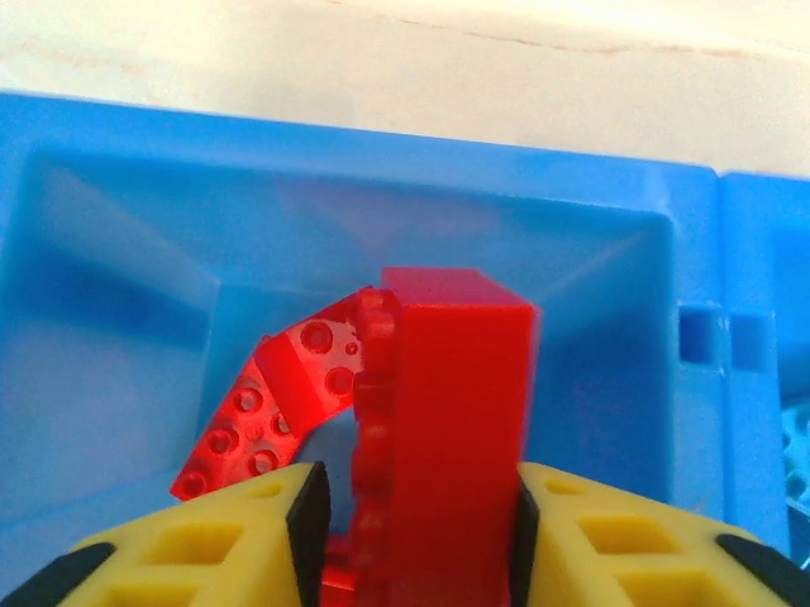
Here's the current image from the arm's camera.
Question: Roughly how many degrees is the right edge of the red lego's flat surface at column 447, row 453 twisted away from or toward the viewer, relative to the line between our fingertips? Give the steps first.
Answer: Normal (right, down, forward): x=0.05, y=0.15, z=-0.99
Line between the fingertips: x=1.00, y=-0.02, z=-0.02
Result: away by 4°

